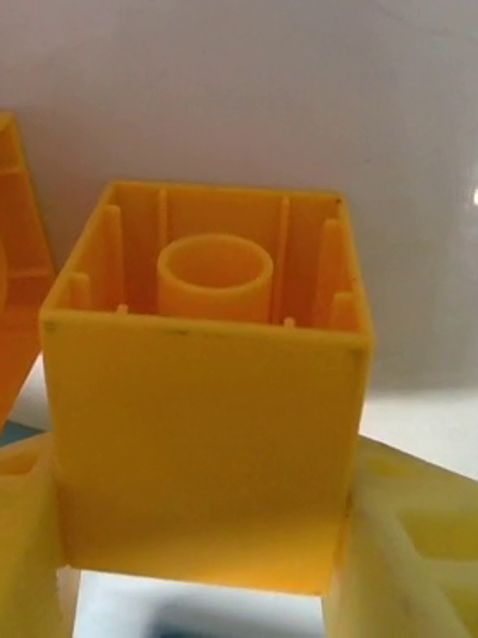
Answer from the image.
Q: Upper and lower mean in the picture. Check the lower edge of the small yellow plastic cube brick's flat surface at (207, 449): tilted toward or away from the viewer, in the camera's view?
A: away
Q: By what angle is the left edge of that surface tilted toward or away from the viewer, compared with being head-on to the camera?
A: 5 degrees away
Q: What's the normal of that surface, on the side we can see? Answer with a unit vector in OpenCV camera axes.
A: [-0.02, 0.54, -0.84]
